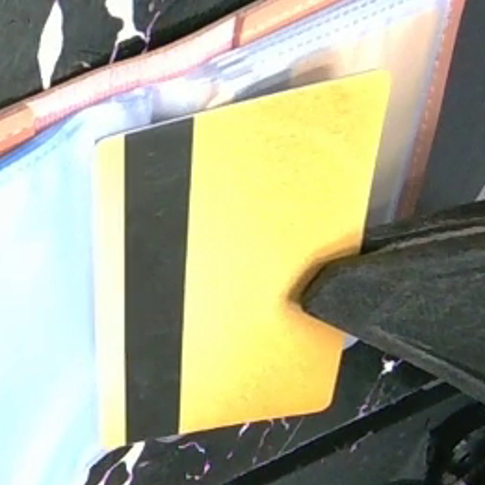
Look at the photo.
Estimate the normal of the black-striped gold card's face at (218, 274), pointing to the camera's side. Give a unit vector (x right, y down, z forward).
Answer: (0.49, 0.51, -0.71)
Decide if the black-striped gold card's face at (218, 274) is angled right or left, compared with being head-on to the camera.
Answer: right
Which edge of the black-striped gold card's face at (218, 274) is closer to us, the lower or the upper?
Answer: upper
